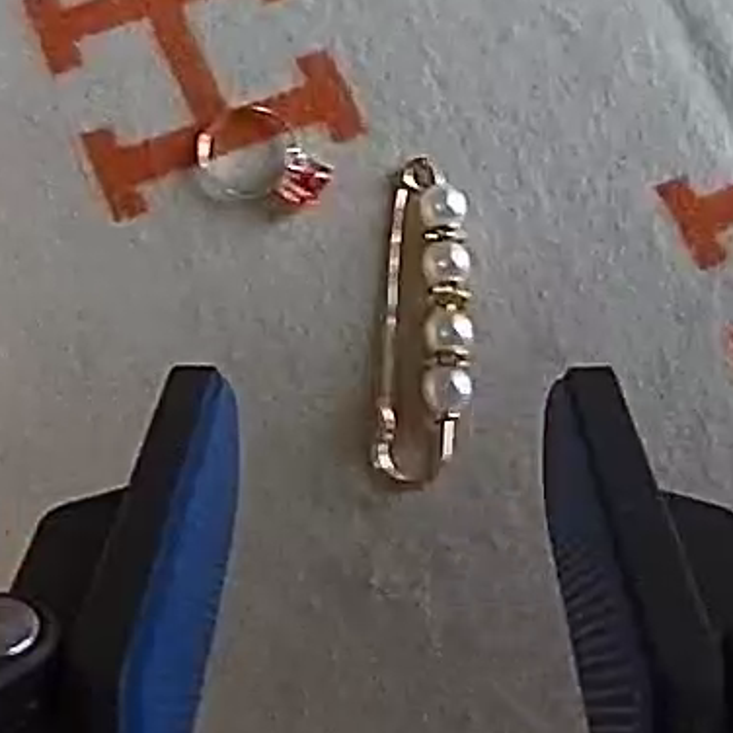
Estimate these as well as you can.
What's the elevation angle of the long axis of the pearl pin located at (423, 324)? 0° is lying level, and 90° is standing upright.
1 deg
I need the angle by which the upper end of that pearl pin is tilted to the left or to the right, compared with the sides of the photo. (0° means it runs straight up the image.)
right by 2 deg
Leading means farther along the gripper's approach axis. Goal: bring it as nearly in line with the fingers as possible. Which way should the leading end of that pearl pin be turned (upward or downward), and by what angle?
turn it down by 55 deg
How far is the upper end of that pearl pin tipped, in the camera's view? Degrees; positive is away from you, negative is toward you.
9
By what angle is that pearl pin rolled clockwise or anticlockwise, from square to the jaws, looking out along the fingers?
clockwise by 3 deg
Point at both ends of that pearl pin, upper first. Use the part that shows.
(428, 159) and (417, 489)
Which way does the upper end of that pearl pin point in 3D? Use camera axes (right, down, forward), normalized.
x=0.04, y=-0.99, z=0.12
